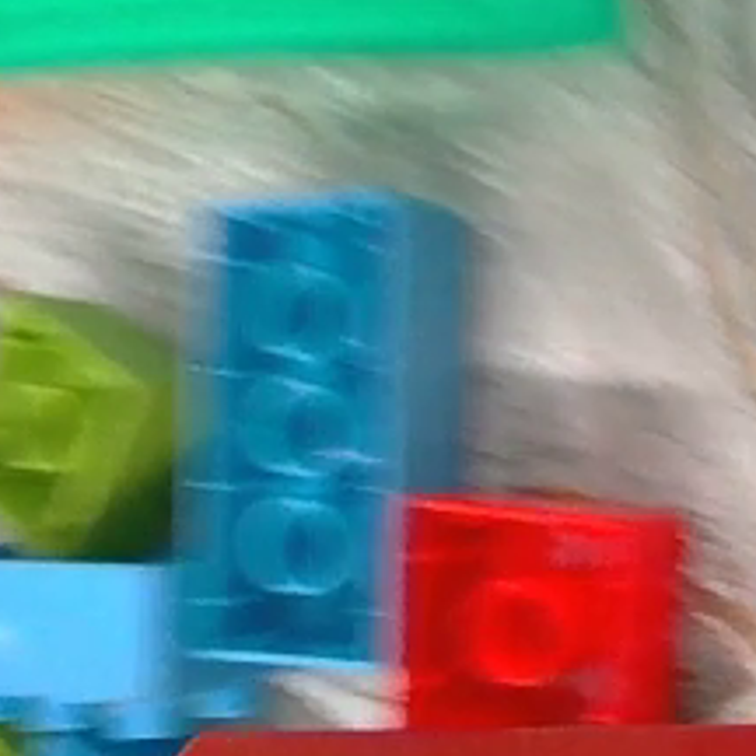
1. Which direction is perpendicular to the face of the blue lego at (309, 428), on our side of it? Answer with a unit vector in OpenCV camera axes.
[-0.53, -0.04, -0.85]
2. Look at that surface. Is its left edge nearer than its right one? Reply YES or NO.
NO
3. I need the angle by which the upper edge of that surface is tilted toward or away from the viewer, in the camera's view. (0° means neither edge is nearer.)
1 deg away
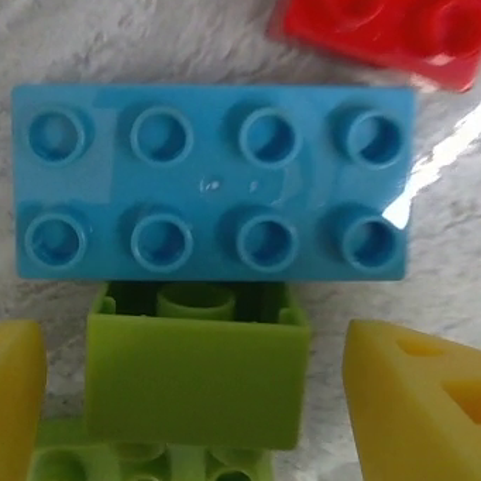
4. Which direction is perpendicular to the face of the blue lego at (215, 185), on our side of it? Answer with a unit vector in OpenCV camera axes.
[0.09, 0.26, -0.96]
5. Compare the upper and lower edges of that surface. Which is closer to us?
Upper
